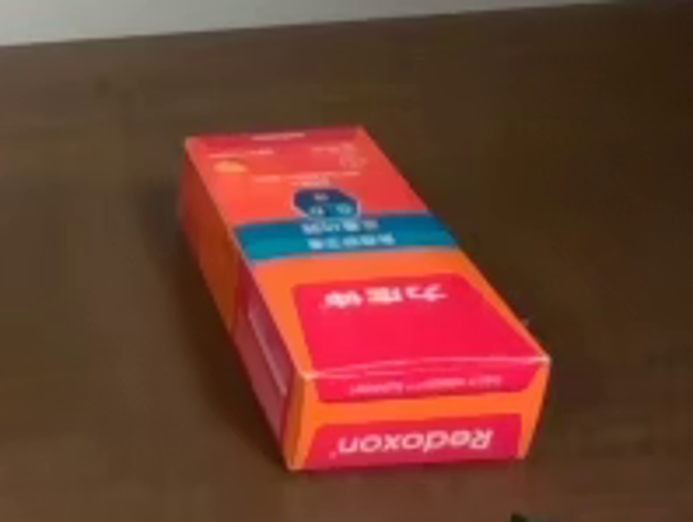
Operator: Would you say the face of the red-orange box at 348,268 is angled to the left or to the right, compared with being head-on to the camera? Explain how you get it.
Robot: Normal (right, down, forward): (0.12, -0.83, -0.54)
Result: Right
